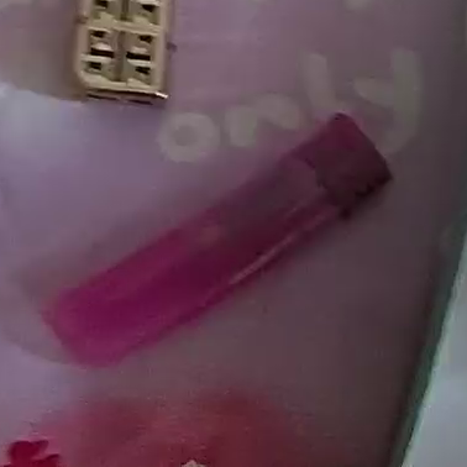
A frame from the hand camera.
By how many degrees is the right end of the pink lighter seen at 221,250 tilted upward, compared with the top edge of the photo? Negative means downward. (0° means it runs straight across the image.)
33

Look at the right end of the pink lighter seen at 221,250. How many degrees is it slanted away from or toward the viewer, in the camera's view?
toward the viewer by 1°

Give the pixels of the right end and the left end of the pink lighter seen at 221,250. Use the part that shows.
373,141 and 60,342

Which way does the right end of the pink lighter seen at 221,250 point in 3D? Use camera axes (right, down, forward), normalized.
(0.81, -0.59, 0.00)

